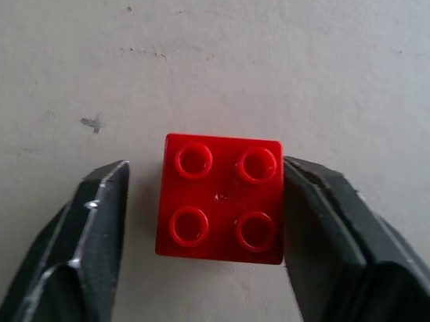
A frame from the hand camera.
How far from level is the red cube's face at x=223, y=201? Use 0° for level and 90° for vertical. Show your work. Normal (right, down, forward): (0.09, -0.10, -0.99)
Up: (0.13, -0.18, -0.97)
Result: 5°.
